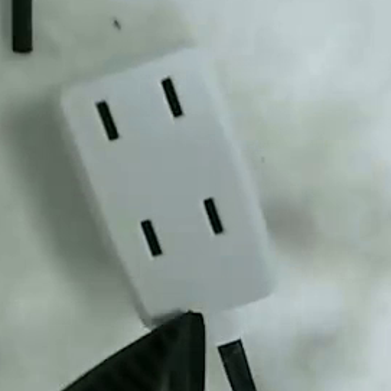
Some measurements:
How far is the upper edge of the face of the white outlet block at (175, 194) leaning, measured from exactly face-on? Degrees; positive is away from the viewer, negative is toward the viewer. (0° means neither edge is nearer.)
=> -5
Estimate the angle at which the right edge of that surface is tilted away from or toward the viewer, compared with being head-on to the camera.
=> 5 degrees toward.
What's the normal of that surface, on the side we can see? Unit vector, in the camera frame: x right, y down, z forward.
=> x=-0.05, y=0.09, z=-0.99
